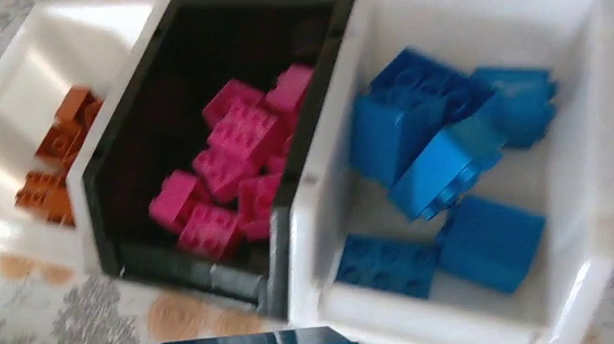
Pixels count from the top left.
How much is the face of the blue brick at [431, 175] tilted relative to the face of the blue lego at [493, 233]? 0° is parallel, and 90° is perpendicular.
59°
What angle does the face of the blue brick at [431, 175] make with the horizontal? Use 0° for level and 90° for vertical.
61°
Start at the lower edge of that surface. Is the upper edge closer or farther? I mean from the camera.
closer
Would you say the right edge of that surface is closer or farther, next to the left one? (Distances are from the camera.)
closer
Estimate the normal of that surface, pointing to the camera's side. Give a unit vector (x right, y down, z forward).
x=-0.69, y=0.32, z=-0.65
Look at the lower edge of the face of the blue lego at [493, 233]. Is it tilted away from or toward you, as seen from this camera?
toward
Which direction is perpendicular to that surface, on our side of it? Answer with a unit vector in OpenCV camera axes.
x=-0.17, y=-0.49, z=-0.86
